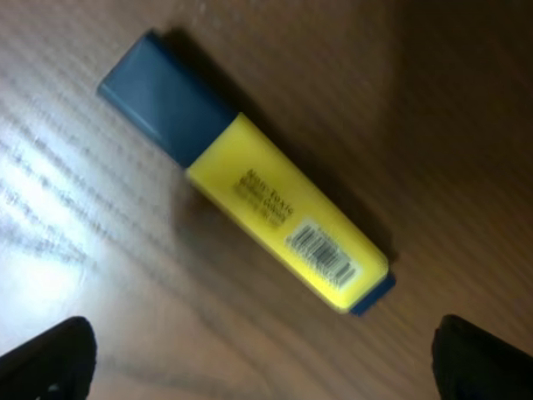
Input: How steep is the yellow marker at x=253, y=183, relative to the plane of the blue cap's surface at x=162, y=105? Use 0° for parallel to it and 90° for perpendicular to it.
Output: 0 degrees
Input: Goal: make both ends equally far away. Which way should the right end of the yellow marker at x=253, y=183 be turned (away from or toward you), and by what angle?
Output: Turn it 18 degrees toward me
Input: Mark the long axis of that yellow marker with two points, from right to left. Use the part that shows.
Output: x=378, y=301 and x=121, y=60
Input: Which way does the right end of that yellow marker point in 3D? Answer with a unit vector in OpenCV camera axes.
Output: x=0.70, y=0.65, z=0.30
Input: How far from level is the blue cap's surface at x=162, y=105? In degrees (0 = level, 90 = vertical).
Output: 1 degree
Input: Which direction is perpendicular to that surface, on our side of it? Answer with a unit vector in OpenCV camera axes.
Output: x=0.15, y=0.28, z=-0.95
